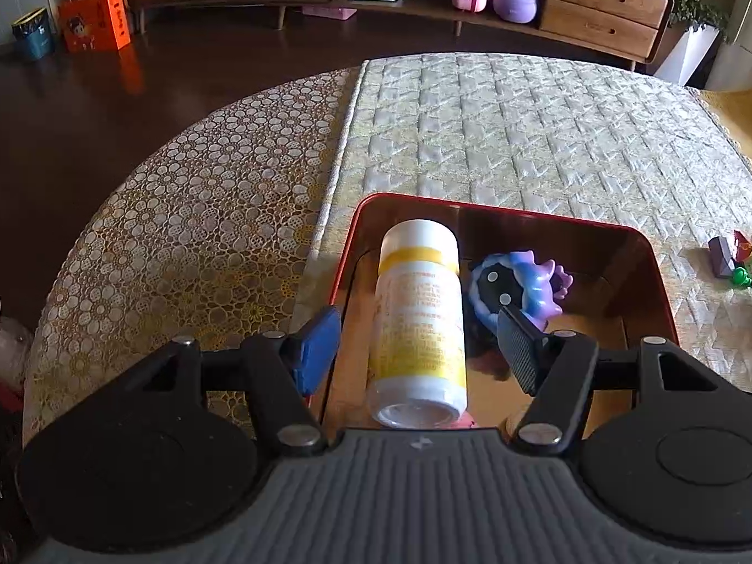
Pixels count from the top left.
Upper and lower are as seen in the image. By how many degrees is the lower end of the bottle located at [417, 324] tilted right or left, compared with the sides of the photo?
right by 1 degree
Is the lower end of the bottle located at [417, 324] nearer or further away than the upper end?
nearer
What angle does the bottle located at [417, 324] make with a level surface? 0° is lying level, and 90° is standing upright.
5 degrees
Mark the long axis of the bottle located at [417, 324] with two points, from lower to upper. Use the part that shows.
[419, 428] and [415, 220]
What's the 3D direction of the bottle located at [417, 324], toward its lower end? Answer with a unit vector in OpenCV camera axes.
x=-0.05, y=0.79, z=-0.61
